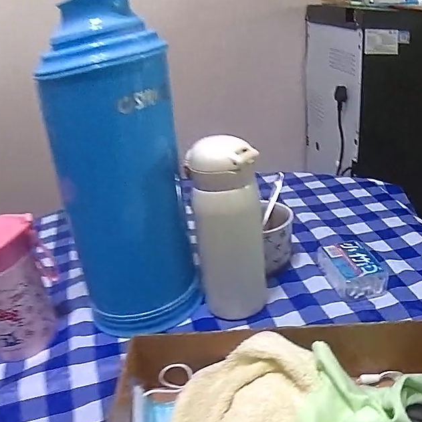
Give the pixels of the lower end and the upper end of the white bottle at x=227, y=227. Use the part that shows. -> x=242, y=320 and x=214, y=135
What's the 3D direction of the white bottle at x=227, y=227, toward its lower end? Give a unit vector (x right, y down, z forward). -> [0.16, 0.90, 0.41]
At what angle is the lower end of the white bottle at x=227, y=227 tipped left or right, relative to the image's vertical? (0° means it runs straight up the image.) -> 8° right
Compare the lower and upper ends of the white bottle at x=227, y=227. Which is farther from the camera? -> Lower
